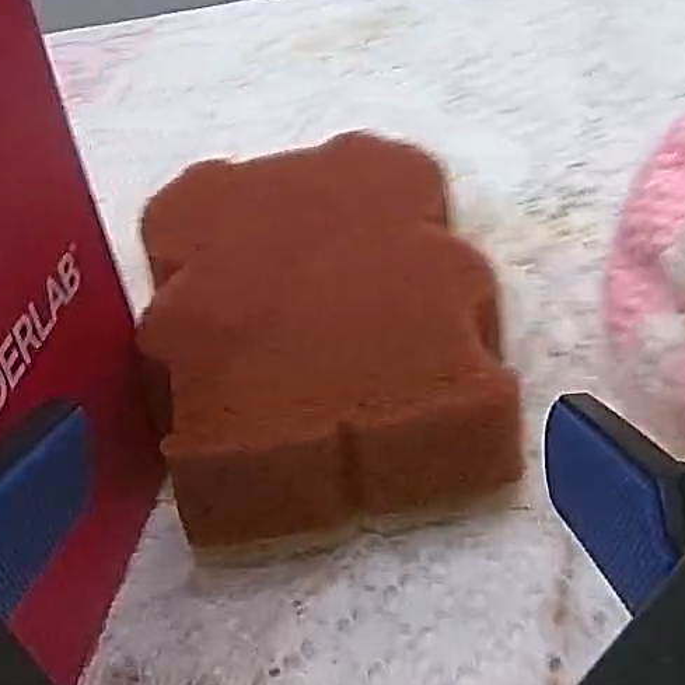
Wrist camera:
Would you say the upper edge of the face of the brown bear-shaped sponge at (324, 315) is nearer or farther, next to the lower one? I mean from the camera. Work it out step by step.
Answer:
Normal (right, down, forward): [-0.16, -0.75, -0.64]
Result: farther
